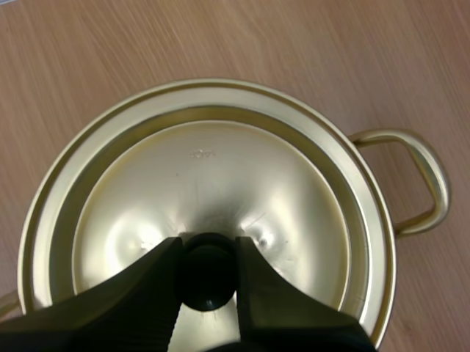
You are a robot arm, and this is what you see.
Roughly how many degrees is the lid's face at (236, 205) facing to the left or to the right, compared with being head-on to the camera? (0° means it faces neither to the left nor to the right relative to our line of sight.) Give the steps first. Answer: Normal (right, down, forward): x=0.03, y=-0.04, z=-1.00
Result: Right by 2°.
